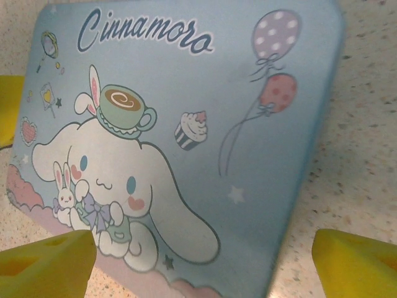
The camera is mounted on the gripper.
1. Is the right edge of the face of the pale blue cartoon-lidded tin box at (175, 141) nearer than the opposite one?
Yes
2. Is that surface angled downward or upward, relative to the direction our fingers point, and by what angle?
Up by 28 degrees
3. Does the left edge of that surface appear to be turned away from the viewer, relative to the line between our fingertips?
Yes
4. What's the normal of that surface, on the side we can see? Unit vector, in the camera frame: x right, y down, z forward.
(-0.47, -0.03, -0.88)
